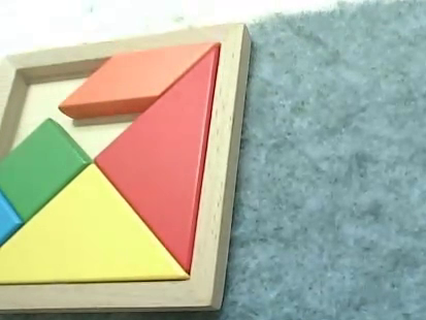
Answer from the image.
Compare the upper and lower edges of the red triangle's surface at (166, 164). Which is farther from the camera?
the upper edge
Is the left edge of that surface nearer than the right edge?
no
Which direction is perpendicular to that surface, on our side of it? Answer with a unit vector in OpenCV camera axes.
[-0.43, -0.46, -0.78]
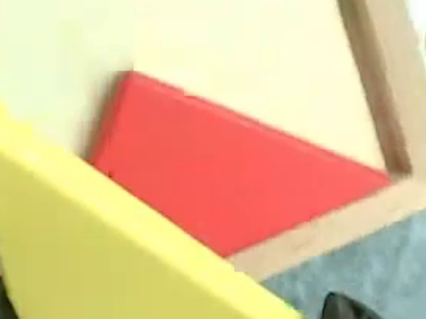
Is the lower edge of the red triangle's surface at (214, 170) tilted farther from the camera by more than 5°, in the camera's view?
yes
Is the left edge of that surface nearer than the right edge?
yes
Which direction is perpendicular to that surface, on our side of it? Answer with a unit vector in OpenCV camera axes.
[0.22, 0.27, -0.94]
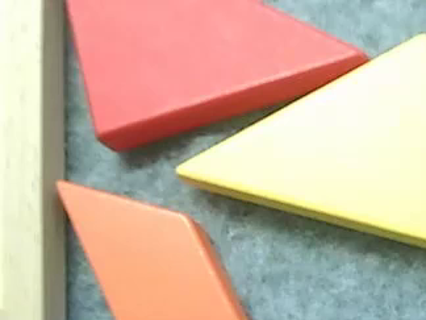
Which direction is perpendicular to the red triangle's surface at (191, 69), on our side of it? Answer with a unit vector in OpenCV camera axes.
[-0.37, -0.38, -0.85]
